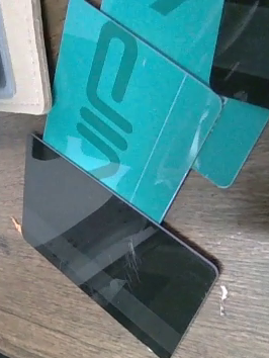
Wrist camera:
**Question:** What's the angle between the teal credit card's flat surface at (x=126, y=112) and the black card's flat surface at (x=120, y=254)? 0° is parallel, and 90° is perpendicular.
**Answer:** 0°

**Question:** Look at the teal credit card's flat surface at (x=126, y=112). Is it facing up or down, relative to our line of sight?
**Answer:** down

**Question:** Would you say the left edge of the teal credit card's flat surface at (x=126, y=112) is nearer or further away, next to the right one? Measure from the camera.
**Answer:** further away

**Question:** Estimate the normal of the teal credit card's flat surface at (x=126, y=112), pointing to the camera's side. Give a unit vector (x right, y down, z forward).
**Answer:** [-0.62, 0.31, -0.72]

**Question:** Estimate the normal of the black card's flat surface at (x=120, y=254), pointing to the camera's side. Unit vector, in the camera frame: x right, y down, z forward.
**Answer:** [-0.63, 0.30, -0.72]

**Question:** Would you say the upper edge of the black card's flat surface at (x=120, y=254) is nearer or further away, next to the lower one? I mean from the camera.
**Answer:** nearer

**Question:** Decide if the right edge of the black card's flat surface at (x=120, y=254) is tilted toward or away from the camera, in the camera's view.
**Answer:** toward

